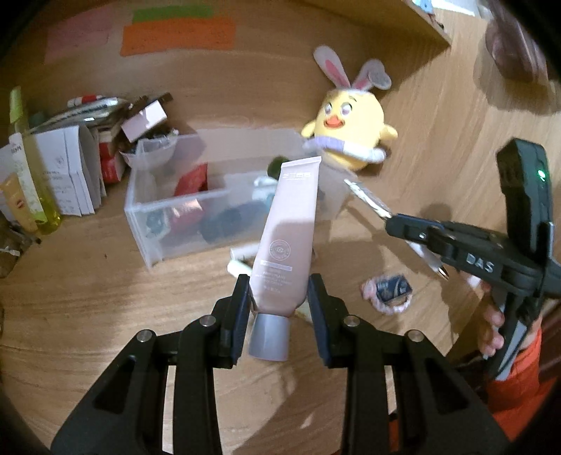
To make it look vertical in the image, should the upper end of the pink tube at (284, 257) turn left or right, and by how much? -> turn it left by 11 degrees
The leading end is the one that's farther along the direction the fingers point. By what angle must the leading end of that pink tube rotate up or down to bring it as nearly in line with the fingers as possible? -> turn it down by 38 degrees
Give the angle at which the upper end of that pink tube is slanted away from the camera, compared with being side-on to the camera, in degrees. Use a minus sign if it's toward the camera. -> 36
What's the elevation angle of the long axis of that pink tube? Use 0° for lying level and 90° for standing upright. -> 13 degrees
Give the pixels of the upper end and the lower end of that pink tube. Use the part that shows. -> (303, 153) and (264, 360)
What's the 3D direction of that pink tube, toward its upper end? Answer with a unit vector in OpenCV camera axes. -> [0.17, -0.80, 0.58]
